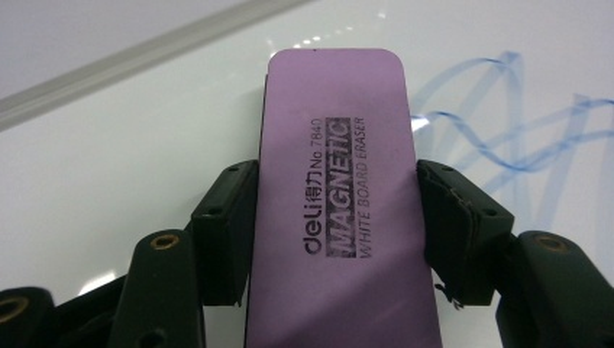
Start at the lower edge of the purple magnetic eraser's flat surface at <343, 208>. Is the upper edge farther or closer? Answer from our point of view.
farther
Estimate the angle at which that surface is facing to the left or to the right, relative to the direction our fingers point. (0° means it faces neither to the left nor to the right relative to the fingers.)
1° right
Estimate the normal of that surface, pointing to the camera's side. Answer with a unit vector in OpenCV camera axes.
x=0.01, y=-0.38, z=-0.92
